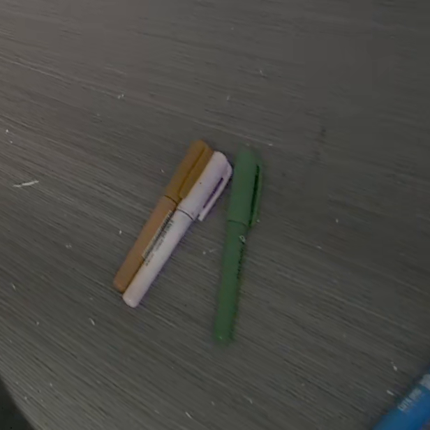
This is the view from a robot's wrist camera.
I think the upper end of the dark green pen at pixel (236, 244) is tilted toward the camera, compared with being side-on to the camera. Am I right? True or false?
False
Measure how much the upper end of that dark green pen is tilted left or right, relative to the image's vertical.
Right by 9°
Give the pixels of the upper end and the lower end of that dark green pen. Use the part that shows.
(251, 151) and (220, 343)
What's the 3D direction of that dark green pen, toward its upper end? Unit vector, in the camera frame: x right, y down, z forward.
[0.24, -0.89, 0.38]
